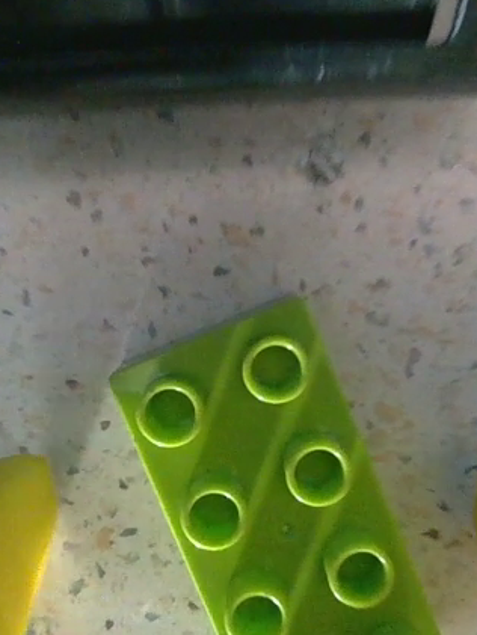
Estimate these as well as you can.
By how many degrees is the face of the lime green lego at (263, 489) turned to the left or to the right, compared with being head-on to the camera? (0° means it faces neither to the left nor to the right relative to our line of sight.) To the right by 3 degrees.
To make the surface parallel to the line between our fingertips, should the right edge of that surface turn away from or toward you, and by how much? Turn it toward me by 4 degrees.
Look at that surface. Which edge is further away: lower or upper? The lower edge.
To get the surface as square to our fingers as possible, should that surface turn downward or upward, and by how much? Turn it downward by 26 degrees.
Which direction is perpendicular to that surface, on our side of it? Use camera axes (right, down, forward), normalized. [0.01, 0.09, -1.00]
